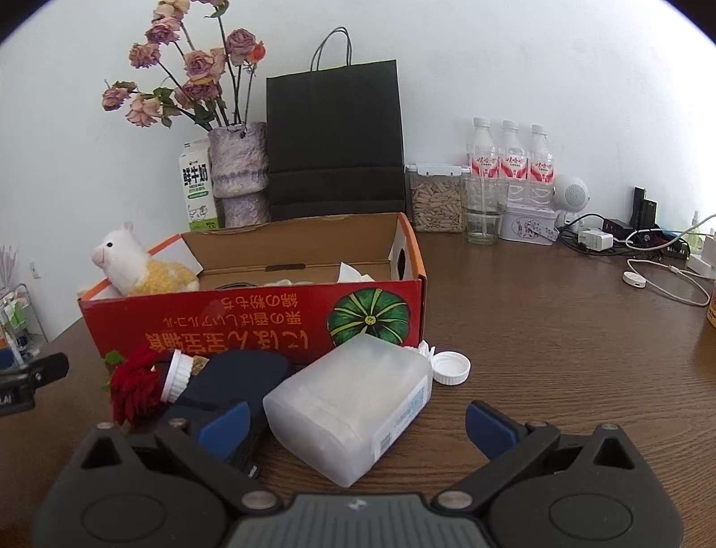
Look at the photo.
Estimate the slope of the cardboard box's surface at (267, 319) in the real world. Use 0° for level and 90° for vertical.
88°.
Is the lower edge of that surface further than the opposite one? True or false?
True.
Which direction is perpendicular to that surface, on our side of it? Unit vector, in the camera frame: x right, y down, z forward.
x=-0.05, y=0.40, z=-0.91
